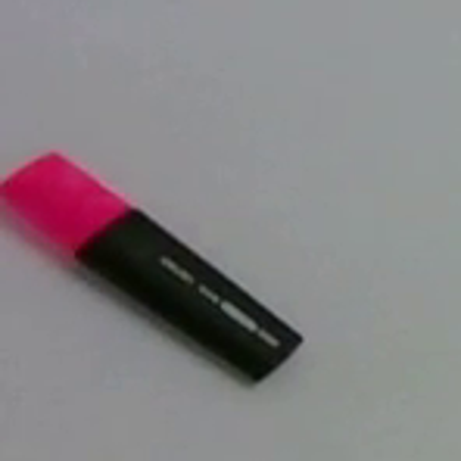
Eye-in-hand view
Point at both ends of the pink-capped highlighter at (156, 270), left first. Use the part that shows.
(11, 170) and (284, 360)
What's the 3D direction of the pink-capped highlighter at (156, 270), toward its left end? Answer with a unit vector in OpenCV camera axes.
x=-0.75, y=-0.63, z=0.21
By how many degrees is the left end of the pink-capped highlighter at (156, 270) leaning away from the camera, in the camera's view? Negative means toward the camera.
13
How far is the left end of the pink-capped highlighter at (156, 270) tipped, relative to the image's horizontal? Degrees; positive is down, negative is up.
-35
